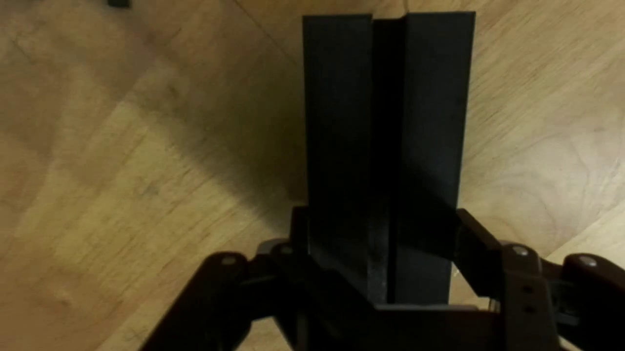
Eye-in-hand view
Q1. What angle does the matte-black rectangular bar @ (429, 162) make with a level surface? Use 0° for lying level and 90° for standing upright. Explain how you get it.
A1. Ends: lower (416, 305); upper (443, 11)
Axis, upper to lower (right, down, forward): (0.02, 0.95, 0.33)
Up: (0.06, 0.35, -0.93)
Result: 2 deg

